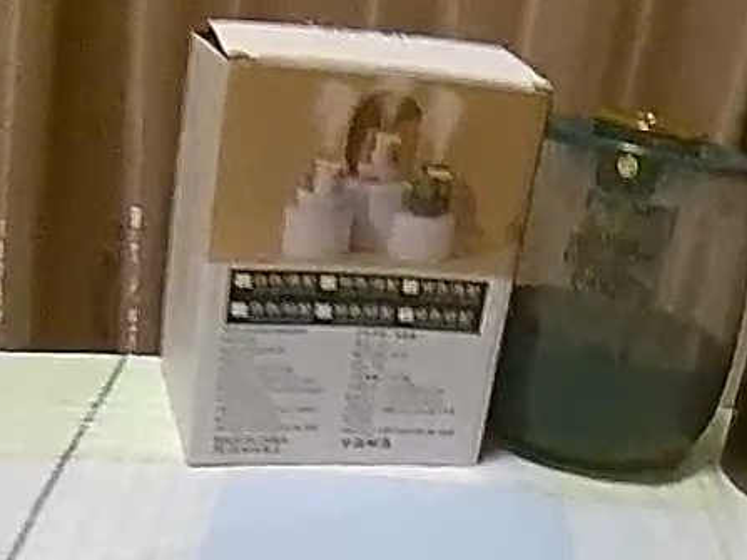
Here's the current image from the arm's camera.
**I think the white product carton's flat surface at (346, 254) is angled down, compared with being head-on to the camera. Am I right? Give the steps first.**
Normal (right, down, forward): [0.21, 0.27, -0.94]
Result: yes

